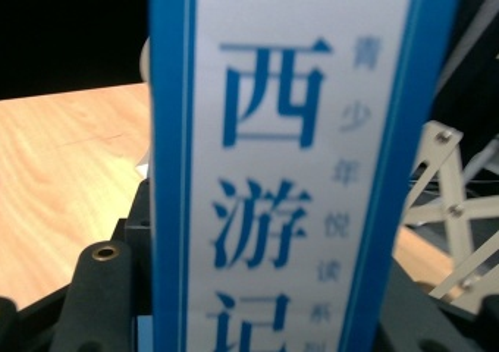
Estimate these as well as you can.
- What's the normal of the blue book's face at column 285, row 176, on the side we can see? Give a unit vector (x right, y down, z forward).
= (0.17, 0.32, -0.93)
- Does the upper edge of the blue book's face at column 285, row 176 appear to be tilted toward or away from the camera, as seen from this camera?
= Toward.
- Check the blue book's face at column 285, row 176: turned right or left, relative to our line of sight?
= Right.
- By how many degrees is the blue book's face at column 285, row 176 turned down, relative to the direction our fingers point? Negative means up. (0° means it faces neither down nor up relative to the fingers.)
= 1
